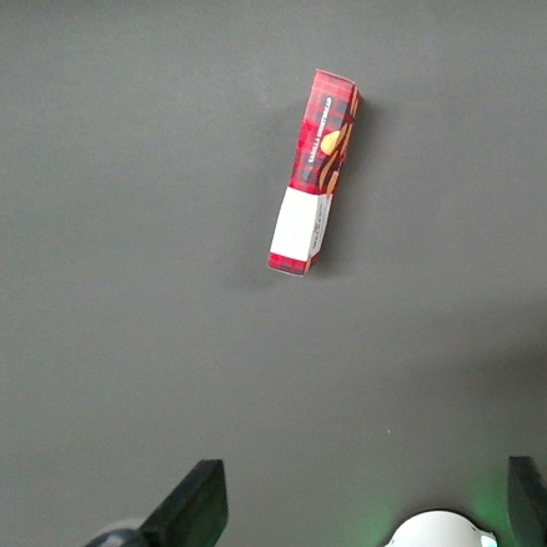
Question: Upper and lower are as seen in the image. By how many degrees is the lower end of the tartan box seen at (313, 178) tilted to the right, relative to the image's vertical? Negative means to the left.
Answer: -14

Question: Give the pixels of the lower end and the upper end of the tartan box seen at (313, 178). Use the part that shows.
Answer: (289, 273) and (338, 77)

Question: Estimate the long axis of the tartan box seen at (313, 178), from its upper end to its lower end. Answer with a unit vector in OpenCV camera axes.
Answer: (-0.23, 0.94, 0.24)

